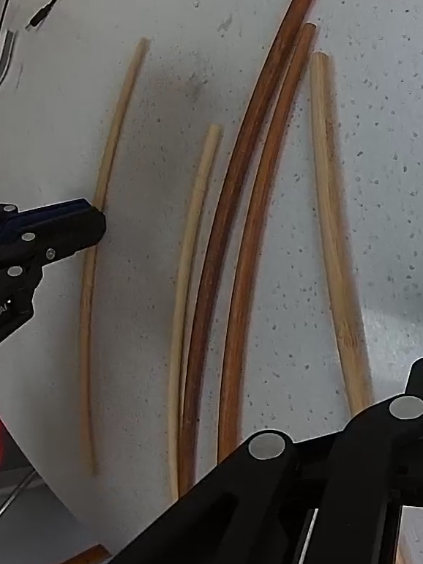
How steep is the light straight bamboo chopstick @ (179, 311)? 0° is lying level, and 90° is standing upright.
1°.
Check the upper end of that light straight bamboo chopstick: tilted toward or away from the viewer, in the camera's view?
Toward.
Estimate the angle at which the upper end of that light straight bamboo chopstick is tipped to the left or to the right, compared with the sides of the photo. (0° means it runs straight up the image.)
Right by 6°.
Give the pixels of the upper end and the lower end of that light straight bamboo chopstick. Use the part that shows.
(216, 124) and (177, 501)
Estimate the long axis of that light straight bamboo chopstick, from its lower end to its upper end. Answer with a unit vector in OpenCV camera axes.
[0.17, -0.98, -0.13]
